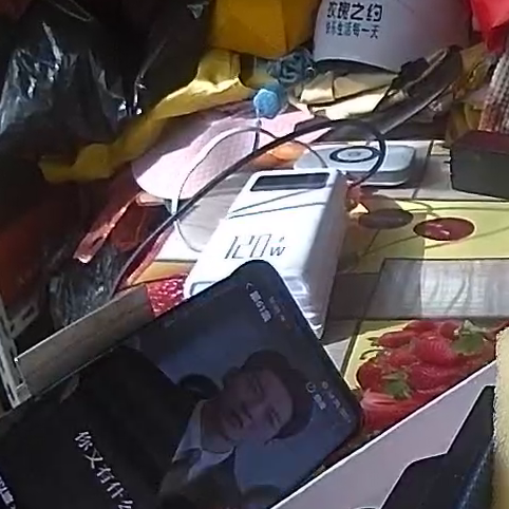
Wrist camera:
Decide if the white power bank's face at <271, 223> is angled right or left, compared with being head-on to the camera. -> Left.
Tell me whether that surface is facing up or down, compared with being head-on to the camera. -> Up.
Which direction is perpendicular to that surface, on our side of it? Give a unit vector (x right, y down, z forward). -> [-0.17, -0.90, -0.41]
